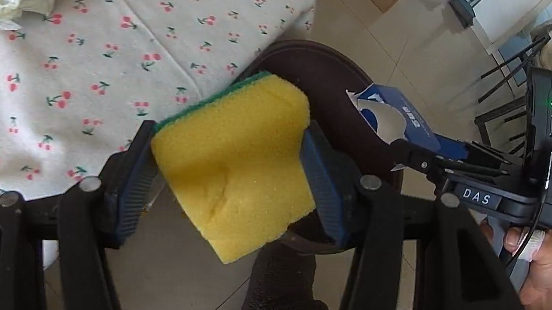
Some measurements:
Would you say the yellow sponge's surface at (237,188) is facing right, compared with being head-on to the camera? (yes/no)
yes
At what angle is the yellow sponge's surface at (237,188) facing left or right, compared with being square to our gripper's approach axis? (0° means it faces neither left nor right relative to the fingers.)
14 deg right
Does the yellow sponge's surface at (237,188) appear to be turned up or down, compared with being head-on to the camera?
down
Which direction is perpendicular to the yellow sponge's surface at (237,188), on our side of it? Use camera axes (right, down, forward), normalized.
x=0.39, y=0.52, z=-0.75
